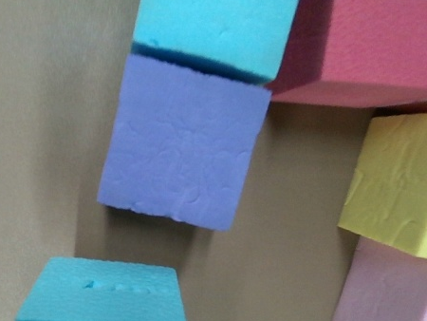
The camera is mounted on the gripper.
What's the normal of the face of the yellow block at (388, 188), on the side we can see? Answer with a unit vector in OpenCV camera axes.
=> [-0.94, -0.19, -0.29]
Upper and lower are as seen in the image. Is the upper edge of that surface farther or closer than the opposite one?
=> farther
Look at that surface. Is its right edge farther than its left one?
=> no
